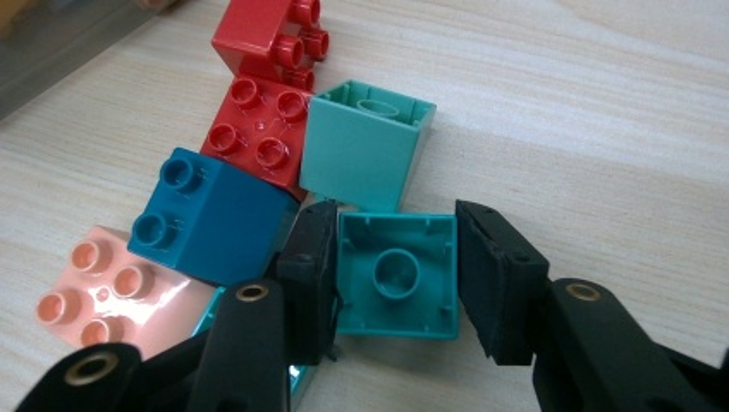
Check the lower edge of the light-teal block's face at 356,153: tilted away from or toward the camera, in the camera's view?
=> Away.
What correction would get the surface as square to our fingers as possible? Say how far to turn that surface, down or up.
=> Turn it up by 7°.
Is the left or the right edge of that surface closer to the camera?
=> Right.
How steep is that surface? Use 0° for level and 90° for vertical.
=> 39°.
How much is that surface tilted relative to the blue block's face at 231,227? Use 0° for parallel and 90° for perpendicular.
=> 55°.
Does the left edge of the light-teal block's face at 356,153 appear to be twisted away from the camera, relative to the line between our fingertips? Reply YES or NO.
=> YES
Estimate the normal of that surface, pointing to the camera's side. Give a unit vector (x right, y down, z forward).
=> (-0.26, 0.40, -0.88)
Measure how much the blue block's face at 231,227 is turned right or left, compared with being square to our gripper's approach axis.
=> Right by 37°.
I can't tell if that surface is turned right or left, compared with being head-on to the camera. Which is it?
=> Right.
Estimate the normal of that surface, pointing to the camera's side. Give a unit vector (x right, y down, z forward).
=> (0.59, 0.07, -0.80)
